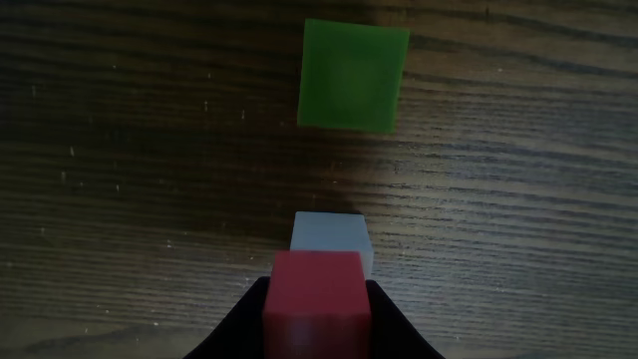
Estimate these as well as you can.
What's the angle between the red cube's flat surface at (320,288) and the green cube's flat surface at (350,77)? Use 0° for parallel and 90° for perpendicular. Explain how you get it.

Normal (right, down, forward): [0.00, -0.91, -0.41]
Other normal: [-0.04, 0.27, -0.96]
Result: 82°.

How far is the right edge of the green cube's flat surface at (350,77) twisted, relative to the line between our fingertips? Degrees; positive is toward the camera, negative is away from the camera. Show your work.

Normal (right, down, forward): [-0.04, 0.27, -0.96]
Line between the fingertips: [1.00, 0.01, -0.04]
Result: 0

